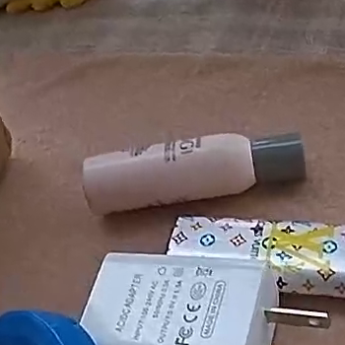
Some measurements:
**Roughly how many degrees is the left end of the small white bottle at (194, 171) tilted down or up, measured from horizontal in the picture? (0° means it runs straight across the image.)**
8 degrees down

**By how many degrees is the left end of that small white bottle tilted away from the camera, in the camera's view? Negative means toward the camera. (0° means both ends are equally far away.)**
4

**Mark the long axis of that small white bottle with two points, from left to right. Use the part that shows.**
(83, 189) and (305, 157)

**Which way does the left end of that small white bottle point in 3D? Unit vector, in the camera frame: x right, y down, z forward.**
[-0.98, 0.15, 0.10]

